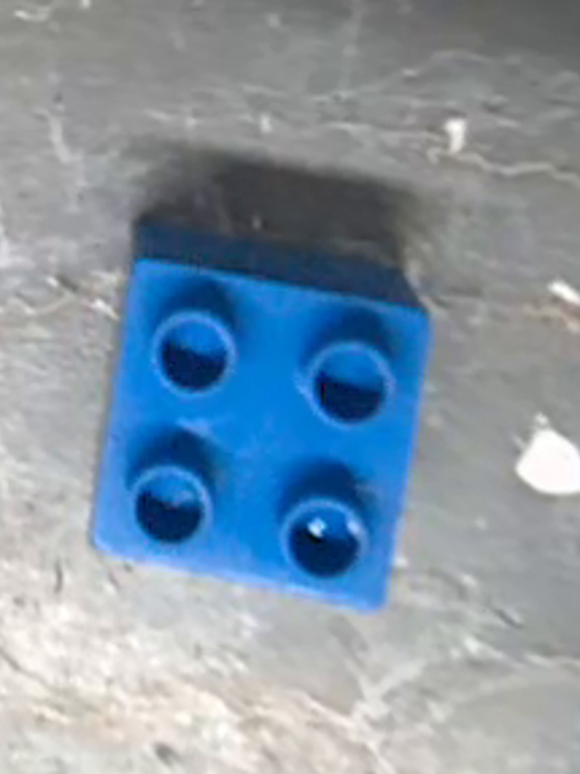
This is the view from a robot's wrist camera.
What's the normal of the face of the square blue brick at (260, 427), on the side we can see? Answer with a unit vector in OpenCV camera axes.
x=0.08, y=0.23, z=-0.97
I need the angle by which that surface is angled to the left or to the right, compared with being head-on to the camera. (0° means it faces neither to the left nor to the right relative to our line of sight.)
to the right by 4 degrees
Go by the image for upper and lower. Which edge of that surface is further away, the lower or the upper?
the lower edge
